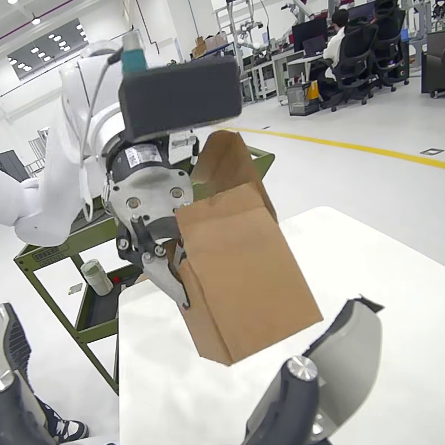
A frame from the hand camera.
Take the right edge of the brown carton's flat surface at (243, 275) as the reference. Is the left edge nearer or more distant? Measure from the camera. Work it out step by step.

Normal (right, down, forward): [0.27, -0.39, -0.88]
Result: nearer

